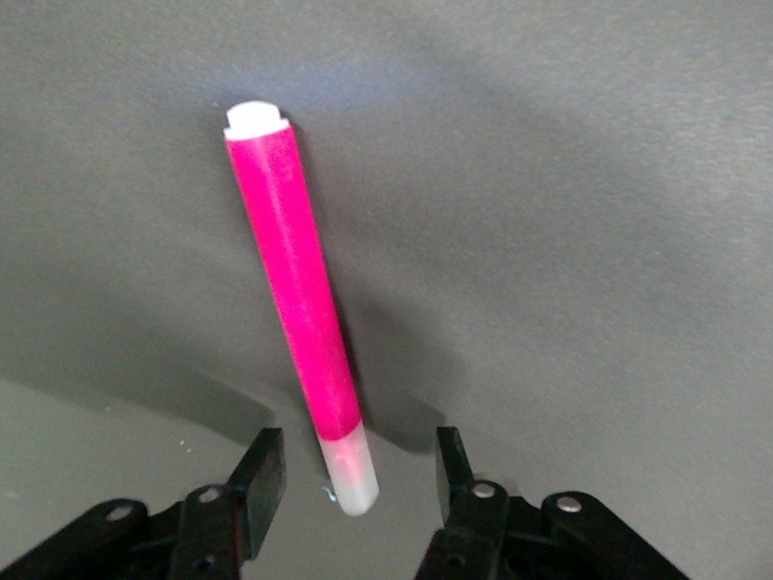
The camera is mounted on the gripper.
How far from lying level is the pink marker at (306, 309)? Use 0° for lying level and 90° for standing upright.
1 degree.

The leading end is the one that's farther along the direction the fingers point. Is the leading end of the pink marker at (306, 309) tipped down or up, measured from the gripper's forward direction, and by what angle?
66 degrees down.

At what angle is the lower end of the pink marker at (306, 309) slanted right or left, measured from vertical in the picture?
15 degrees right.

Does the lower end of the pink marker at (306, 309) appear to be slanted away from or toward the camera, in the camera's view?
Away.

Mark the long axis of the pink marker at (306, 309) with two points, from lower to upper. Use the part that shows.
(361, 513) and (251, 101)

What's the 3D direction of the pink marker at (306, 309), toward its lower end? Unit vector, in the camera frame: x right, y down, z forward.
x=0.15, y=0.87, z=0.47

